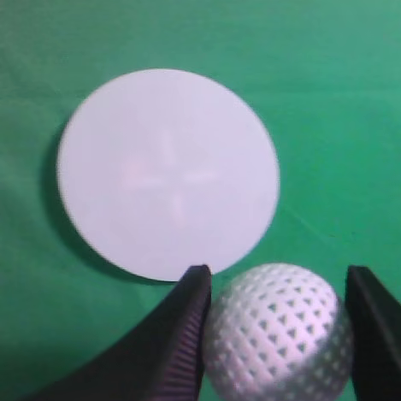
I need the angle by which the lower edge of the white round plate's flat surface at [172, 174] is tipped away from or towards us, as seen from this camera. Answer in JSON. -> {"direction": "away", "degrees": 6}
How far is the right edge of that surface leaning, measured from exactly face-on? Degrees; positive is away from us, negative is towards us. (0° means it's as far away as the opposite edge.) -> -11
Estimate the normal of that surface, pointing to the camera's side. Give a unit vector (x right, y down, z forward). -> x=-0.13, y=0.16, z=-0.98
